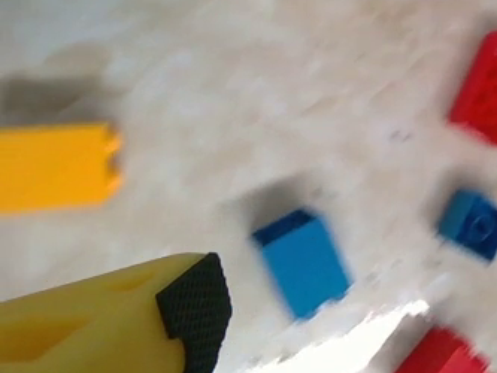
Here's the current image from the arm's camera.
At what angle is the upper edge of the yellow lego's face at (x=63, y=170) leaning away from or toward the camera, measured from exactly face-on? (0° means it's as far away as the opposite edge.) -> toward by 7 degrees
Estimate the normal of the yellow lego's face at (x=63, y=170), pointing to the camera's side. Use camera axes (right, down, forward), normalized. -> x=0.18, y=0.15, z=-0.97
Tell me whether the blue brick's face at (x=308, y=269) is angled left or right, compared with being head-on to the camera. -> right
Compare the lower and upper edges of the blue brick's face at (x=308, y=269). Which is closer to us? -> upper
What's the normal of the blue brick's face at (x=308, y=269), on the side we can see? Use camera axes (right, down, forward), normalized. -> x=0.18, y=0.12, z=-0.98
